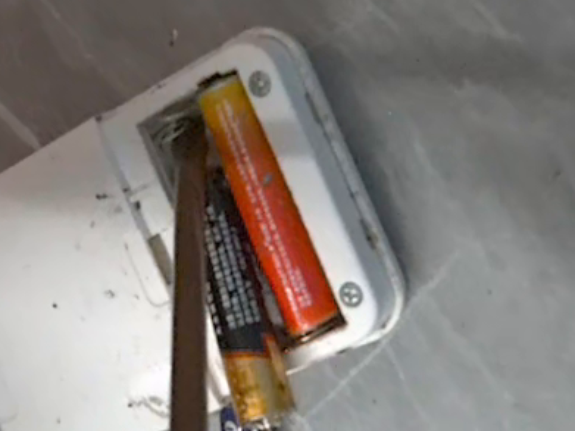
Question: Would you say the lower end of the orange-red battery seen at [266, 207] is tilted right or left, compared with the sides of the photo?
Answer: Right

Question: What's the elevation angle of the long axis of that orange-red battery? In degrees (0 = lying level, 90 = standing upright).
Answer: 2 degrees

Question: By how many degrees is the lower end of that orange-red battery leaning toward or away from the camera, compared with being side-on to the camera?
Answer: Toward by 5 degrees

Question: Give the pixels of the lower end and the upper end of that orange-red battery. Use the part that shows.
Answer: [319, 332] and [213, 81]

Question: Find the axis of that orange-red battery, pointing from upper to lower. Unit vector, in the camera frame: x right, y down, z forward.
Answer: [0.41, 0.91, -0.06]

